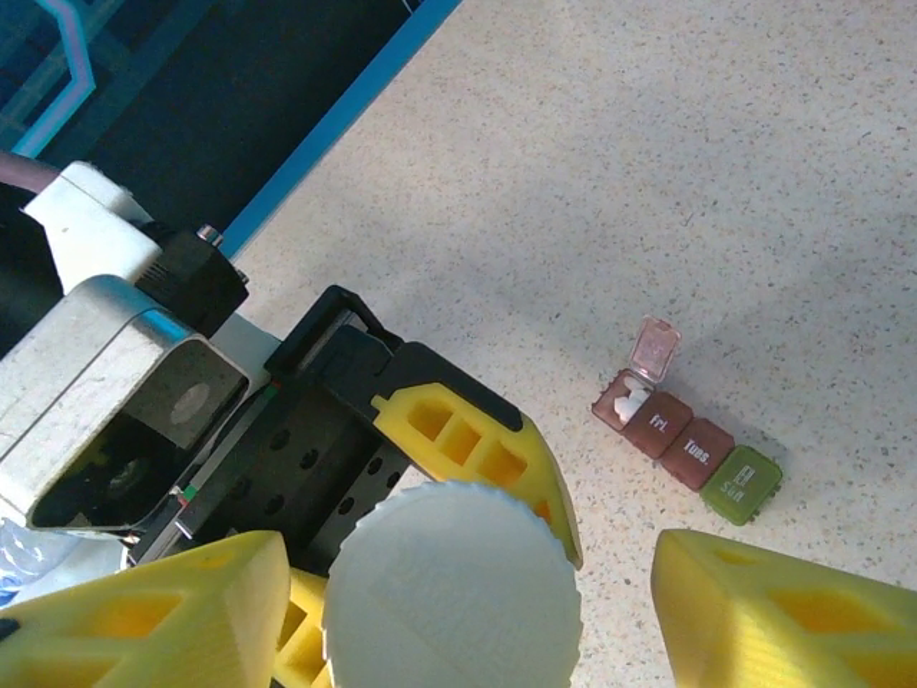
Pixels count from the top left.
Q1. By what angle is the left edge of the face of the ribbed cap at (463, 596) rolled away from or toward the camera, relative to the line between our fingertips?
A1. 0 deg

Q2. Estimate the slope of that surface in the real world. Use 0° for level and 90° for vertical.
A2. 28 deg

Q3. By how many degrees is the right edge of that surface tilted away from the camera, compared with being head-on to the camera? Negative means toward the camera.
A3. 0

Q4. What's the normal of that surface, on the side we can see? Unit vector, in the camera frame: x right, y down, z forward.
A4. [-0.02, -0.31, -0.95]

